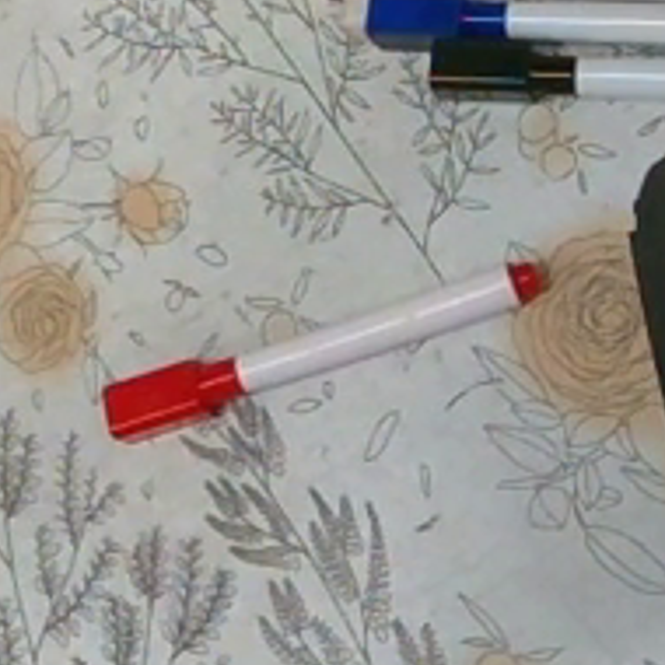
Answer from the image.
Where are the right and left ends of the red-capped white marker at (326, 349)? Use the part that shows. (544, 279) and (106, 419)
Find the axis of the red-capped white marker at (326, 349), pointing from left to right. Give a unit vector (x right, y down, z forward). (0.92, -0.30, -0.24)
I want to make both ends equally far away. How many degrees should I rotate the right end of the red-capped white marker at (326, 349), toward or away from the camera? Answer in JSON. {"turn": "away", "degrees": 15}
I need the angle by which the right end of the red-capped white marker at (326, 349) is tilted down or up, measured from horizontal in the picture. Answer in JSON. {"direction": "up", "degrees": 18}
